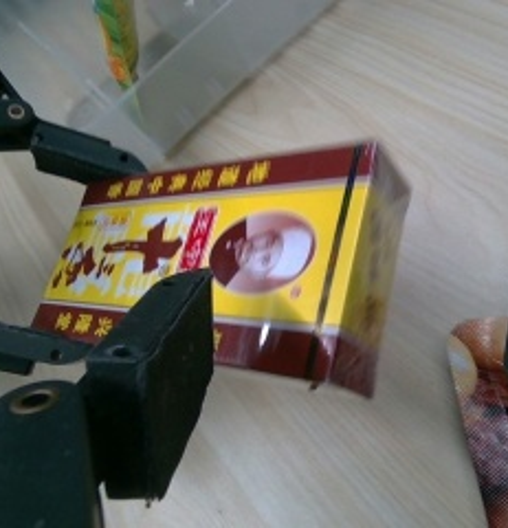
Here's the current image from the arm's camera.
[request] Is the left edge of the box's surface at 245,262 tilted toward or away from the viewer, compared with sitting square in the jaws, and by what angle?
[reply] 30° away from the viewer.
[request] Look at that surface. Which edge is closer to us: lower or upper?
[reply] The lower edge.
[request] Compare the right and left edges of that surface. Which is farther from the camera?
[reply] The left edge.
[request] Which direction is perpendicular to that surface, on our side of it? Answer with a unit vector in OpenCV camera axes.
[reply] [-0.59, -0.36, -0.72]
